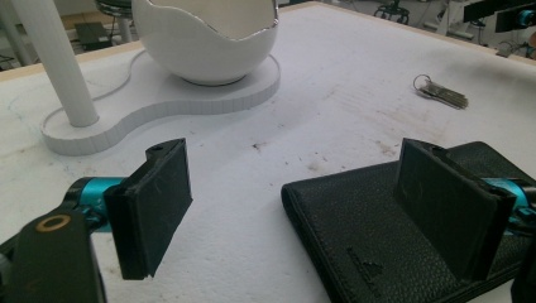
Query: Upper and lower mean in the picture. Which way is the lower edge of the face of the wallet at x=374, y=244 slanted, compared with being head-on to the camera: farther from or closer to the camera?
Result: Closer to the camera.
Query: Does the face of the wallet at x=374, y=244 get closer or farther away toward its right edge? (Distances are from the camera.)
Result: Farther away.
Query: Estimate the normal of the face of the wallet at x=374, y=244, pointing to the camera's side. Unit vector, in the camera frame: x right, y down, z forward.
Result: x=0.09, y=-0.74, z=-0.66
